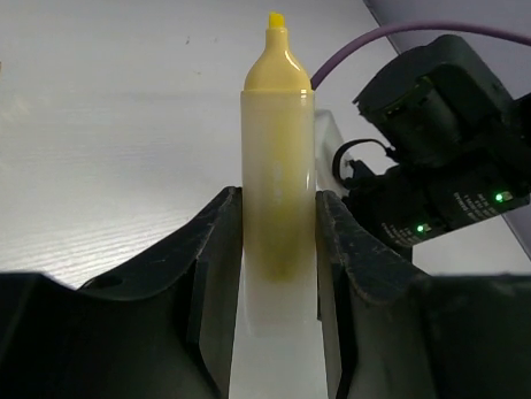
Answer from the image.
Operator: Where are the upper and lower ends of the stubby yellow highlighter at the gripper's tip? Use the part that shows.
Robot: x=278, y=13 and x=278, y=332
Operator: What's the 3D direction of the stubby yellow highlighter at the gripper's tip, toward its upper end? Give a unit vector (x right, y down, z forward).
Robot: [-0.01, -0.98, -0.19]
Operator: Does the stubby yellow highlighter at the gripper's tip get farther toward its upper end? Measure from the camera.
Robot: No
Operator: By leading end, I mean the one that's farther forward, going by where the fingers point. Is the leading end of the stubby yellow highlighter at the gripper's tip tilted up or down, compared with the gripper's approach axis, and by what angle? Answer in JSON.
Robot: {"direction": "up", "degrees": 44}
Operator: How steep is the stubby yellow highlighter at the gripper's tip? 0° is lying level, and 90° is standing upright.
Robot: 37°
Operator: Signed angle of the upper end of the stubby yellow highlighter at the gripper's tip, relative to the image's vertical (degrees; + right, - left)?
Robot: 0
